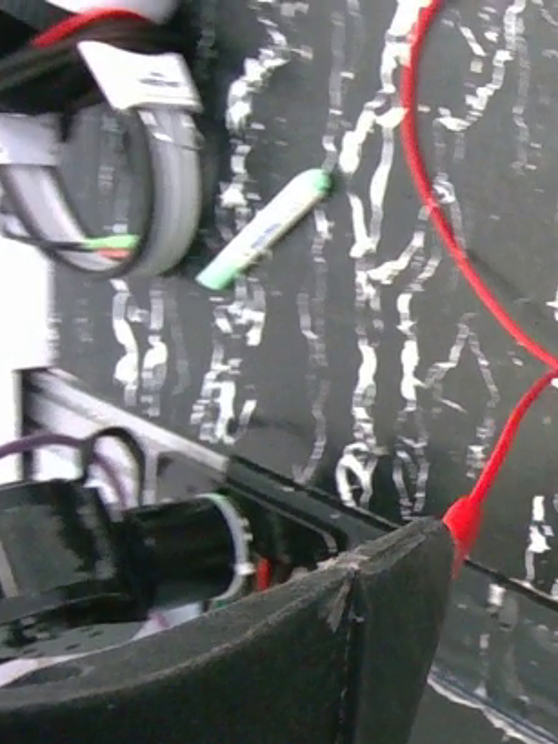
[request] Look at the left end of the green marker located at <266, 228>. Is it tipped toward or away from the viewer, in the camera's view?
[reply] away from the viewer
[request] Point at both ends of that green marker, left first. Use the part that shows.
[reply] <204, 286> and <326, 171>
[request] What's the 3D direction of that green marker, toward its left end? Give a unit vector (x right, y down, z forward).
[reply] [-0.46, 0.40, 0.79]
